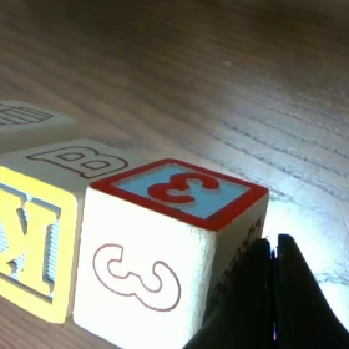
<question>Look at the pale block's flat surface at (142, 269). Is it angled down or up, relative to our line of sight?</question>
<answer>Down.</answer>
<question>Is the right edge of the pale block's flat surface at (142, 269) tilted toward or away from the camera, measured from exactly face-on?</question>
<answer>Toward the camera.</answer>
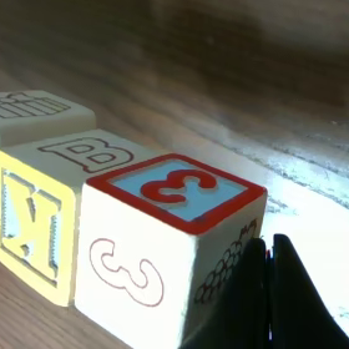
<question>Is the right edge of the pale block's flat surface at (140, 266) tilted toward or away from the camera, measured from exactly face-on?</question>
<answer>Toward the camera.</answer>
